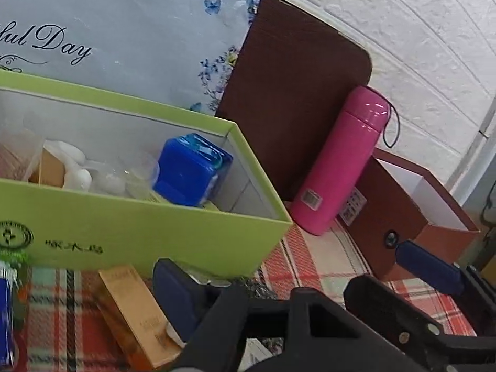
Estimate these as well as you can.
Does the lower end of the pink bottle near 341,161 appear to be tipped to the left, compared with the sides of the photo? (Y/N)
Y
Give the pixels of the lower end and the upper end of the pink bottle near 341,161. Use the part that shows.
303,229 and 374,91
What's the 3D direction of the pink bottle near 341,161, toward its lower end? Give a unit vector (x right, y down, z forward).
[-0.47, 0.85, 0.26]
